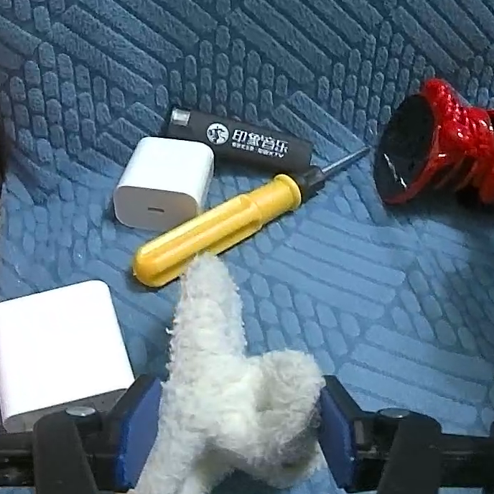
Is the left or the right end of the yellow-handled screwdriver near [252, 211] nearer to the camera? left
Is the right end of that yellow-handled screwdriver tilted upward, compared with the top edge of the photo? yes
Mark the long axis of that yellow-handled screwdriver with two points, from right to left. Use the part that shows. [371, 151] and [133, 273]
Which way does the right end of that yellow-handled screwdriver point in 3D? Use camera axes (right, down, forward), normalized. x=0.73, y=-0.41, z=0.54
